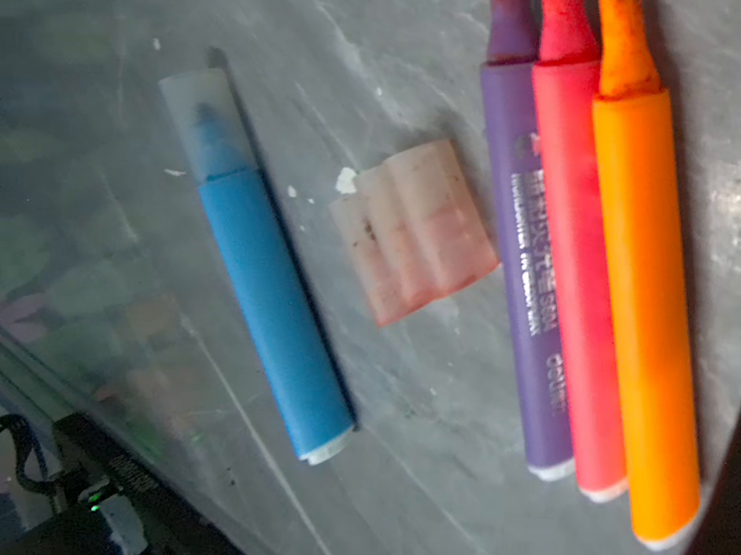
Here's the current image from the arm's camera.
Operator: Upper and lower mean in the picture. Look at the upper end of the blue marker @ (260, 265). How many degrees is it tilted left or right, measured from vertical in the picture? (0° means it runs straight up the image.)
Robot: 20 degrees left
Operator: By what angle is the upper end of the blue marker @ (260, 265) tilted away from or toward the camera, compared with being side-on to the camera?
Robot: 1 degree toward
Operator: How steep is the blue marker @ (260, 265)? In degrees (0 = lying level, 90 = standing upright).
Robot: 0 degrees
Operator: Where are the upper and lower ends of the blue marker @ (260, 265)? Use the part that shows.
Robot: (187, 72) and (331, 456)
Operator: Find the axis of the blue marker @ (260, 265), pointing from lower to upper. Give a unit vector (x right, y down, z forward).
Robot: [-0.38, -0.92, -0.09]
